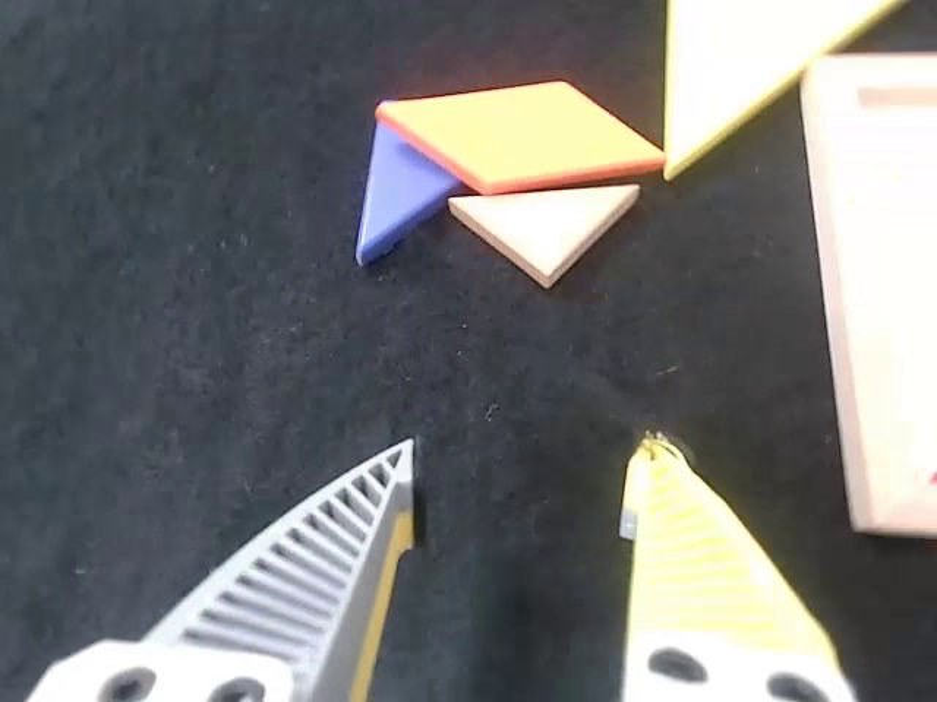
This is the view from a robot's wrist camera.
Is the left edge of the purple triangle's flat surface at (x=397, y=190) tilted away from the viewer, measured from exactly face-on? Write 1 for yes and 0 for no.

1

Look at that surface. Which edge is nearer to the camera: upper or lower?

Lower

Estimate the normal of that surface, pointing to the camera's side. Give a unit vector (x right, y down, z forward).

x=-0.10, y=-0.25, z=-0.96

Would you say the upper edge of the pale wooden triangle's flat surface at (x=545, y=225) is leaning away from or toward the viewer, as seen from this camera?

Away

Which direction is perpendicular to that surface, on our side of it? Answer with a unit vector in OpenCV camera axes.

x=-0.08, y=-0.28, z=-0.96

